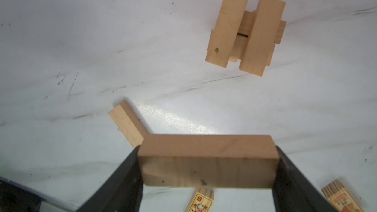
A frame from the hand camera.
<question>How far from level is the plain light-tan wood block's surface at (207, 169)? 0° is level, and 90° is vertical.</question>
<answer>14 degrees</answer>
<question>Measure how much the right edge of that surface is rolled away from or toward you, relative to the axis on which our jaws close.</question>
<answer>toward by 2 degrees</answer>
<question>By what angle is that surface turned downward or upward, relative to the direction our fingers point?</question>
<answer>up by 5 degrees</answer>
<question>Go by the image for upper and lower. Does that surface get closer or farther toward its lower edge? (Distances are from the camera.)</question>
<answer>farther</answer>
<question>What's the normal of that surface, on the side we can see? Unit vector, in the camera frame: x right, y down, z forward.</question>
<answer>x=-0.12, y=0.57, z=-0.82</answer>
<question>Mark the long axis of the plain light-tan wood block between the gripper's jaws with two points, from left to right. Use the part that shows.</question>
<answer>(136, 161) and (280, 163)</answer>
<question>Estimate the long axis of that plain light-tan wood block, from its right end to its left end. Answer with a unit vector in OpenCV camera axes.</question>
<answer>x=-0.99, y=-0.02, z=0.12</answer>
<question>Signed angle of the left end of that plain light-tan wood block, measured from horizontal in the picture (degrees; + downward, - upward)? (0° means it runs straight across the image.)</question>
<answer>-1</answer>
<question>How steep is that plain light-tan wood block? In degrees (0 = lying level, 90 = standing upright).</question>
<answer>4 degrees</answer>
